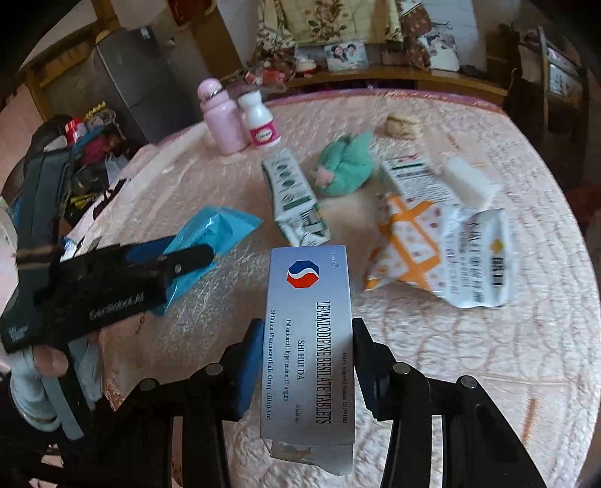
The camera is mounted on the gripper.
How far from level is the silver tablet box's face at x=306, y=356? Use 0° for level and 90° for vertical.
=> 9 degrees
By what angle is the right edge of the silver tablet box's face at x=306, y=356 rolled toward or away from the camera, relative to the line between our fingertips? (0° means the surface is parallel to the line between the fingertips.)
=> Toward the camera by 7 degrees
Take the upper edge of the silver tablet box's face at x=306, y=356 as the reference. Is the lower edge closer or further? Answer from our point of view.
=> Closer
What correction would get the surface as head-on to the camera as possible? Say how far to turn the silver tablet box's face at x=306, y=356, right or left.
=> Turn it right by 6 degrees
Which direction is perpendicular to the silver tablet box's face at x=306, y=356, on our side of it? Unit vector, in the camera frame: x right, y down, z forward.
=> x=-0.13, y=-0.60, z=-0.79
